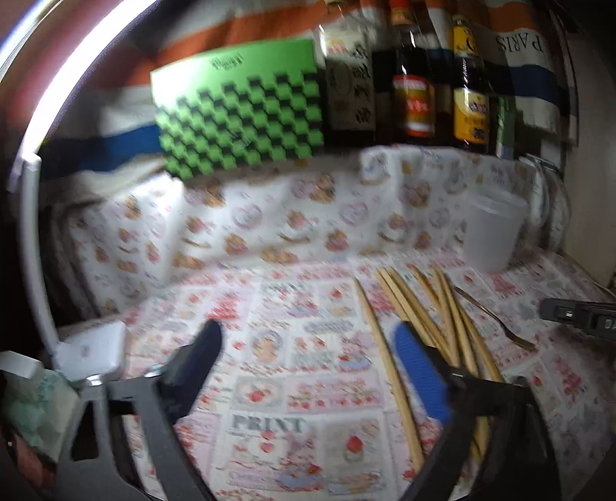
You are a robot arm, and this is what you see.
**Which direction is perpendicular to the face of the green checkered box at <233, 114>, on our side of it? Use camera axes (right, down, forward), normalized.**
(0.08, 0.53, -0.84)

